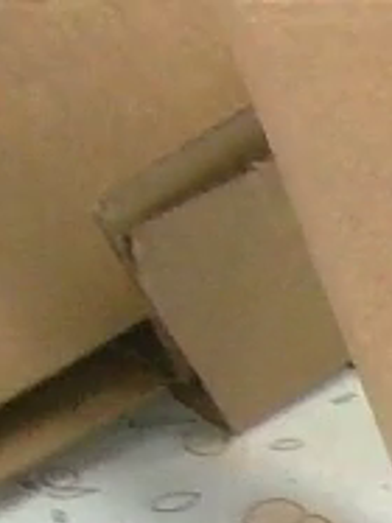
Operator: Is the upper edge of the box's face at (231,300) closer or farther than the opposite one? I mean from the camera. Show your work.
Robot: Normal (right, down, forward): x=0.59, y=0.49, z=-0.64
Result: closer
